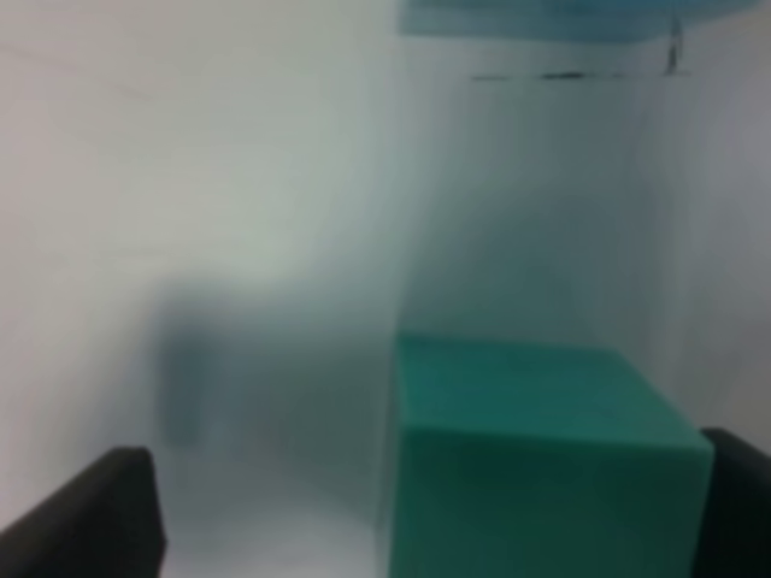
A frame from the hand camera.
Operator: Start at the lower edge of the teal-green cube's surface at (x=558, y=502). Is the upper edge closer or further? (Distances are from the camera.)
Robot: Closer
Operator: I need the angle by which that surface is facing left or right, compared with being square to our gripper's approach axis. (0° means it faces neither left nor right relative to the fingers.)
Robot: 2° left
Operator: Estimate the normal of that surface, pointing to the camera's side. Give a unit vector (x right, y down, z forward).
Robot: (0.00, 0.23, -0.97)
